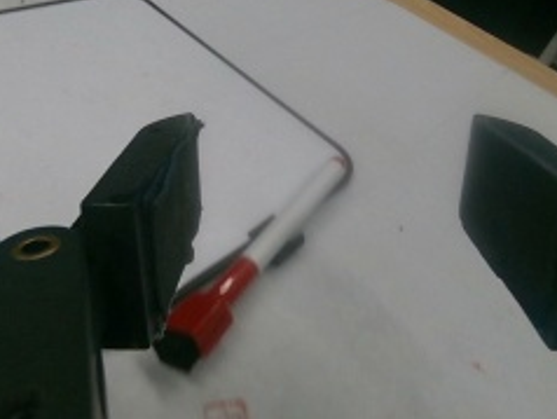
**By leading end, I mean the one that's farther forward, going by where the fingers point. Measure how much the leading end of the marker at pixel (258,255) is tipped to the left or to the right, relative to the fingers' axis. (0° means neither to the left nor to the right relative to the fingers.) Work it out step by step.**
Ends: upper (343,158); lower (164,363)
Axis, lower to upper (right, down, forward): (0.50, -0.54, 0.68)
Fingers: (0.02, -0.44, 0.90)
Result: 30 degrees right.

